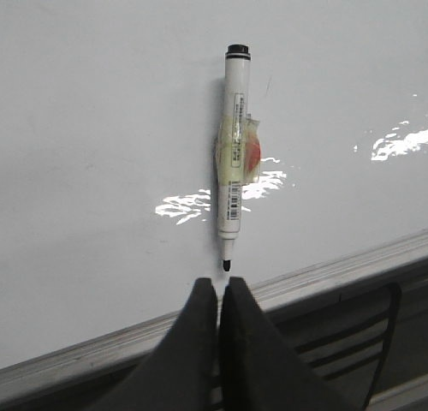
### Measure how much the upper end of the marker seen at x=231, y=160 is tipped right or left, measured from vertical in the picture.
right by 3°

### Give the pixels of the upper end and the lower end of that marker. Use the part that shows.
x=237, y=44 and x=226, y=271

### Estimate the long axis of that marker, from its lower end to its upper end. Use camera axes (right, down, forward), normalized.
x=0.04, y=-0.98, z=-0.21

